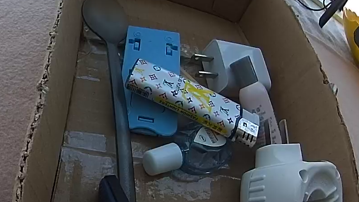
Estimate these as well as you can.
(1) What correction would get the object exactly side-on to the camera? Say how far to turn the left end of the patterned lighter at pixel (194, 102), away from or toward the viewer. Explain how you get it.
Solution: Ends: left (129, 71); right (257, 137)
Axis, right to left (right, down, forward): [-0.90, -0.42, -0.06]
Result: Turn it 7 deg away from the viewer
